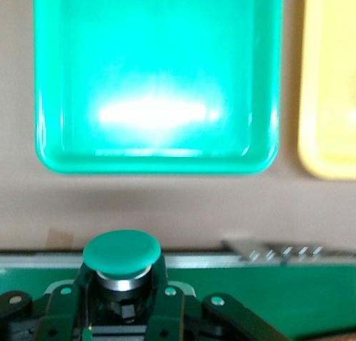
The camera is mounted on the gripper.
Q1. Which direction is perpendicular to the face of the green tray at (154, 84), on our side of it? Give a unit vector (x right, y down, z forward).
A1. (0.13, 0.05, -0.99)

